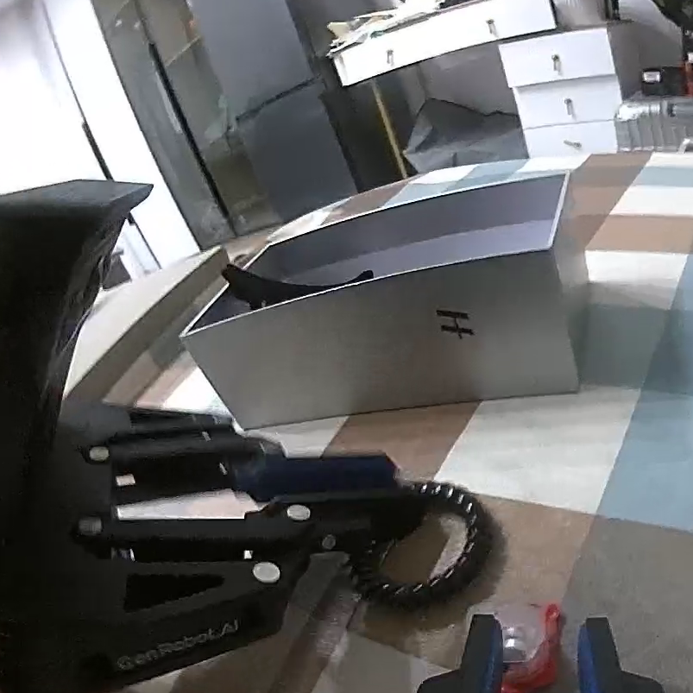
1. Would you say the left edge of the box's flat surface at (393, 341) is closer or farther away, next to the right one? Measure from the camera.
Farther away.
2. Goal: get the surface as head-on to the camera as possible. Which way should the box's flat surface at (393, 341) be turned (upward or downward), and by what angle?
Turn it up by 37 degrees.
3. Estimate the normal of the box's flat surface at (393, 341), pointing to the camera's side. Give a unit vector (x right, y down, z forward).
x=-0.37, y=0.58, z=-0.73
